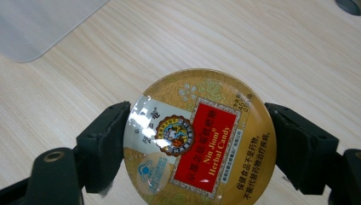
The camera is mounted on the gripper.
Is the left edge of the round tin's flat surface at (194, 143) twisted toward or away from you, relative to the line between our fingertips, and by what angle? Away by 1 degree.
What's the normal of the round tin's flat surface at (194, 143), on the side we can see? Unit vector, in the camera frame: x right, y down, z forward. [-0.02, -0.11, -0.99]
